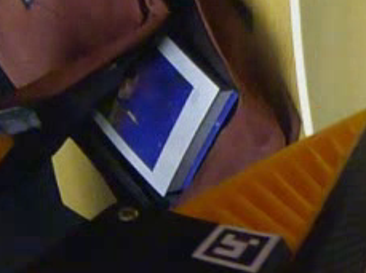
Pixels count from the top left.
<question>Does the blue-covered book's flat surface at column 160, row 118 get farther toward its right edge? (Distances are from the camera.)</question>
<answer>no</answer>
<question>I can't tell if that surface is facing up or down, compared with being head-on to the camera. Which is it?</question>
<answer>down</answer>
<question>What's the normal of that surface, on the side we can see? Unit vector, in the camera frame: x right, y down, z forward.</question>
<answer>[-0.68, 0.22, -0.70]</answer>
